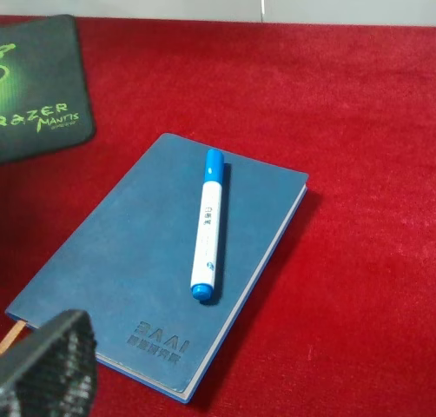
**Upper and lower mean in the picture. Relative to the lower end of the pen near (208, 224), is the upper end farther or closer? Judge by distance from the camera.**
Farther.

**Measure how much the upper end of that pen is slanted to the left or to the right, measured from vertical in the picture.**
Right by 6°.

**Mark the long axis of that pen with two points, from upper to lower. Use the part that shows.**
(215, 149) and (200, 300)

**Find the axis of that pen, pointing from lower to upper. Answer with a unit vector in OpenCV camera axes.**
(0.07, -0.76, 0.65)

